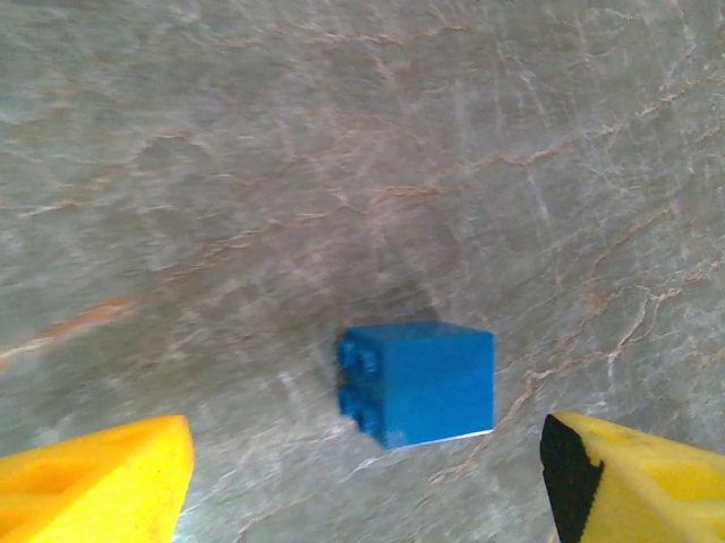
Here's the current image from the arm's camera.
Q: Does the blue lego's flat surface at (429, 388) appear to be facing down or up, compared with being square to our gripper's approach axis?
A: Up.
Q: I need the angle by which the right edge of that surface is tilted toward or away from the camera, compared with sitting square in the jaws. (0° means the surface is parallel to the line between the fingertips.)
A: Away from the camera by 22°.
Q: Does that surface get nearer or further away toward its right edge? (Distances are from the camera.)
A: Further away.
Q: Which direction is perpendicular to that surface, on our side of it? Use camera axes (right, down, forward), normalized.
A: (0.37, 0.03, -0.93)
